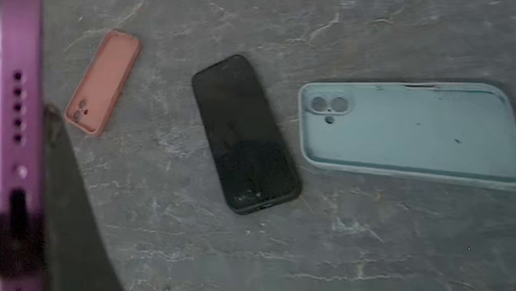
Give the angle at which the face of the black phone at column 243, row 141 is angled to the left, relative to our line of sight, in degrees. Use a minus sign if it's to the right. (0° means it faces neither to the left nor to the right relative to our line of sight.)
26
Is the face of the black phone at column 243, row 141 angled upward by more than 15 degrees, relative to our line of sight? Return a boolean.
True
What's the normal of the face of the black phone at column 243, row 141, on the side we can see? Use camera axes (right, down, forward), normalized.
[-0.39, -0.36, -0.85]
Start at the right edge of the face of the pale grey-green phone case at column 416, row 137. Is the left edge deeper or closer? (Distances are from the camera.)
Deeper
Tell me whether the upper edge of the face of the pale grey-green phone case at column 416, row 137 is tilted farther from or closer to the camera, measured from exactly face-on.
Farther from the camera
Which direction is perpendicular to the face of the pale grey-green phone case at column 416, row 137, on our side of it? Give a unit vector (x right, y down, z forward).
[-0.40, -0.36, -0.84]
